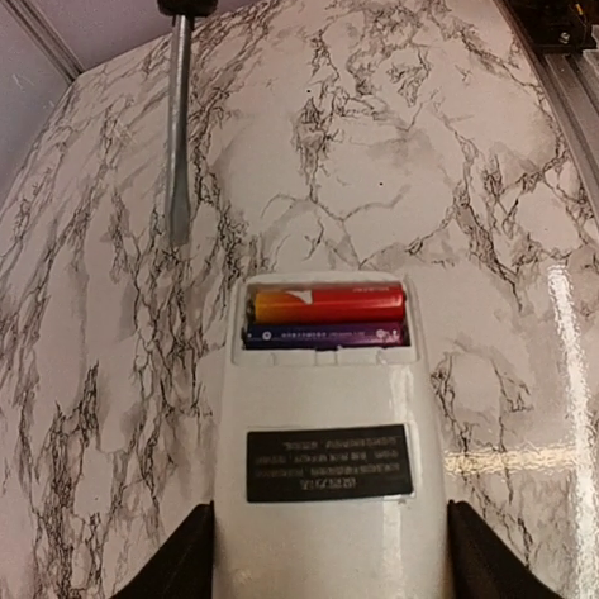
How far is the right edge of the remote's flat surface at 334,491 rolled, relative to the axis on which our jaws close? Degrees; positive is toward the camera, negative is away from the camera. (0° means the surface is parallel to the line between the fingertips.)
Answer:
-2
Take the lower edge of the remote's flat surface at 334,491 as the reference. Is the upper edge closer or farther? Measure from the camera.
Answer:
farther
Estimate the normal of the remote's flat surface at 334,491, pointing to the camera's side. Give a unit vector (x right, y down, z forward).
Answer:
(-0.04, -0.60, -0.80)
